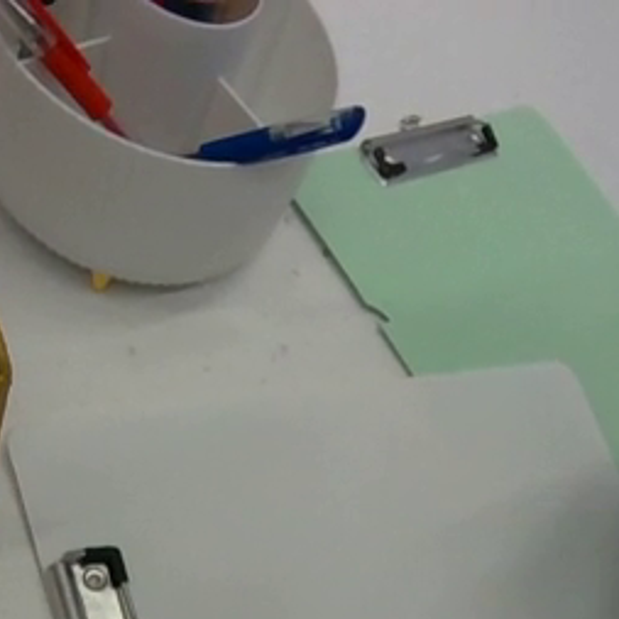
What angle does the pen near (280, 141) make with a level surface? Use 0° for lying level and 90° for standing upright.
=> 42°
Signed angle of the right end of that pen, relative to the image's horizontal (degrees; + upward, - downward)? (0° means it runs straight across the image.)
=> 11
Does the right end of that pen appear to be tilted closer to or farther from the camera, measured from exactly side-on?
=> closer
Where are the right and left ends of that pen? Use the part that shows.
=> (367, 124) and (194, 158)
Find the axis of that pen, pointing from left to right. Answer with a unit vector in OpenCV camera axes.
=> x=0.92, y=-0.11, z=-0.38
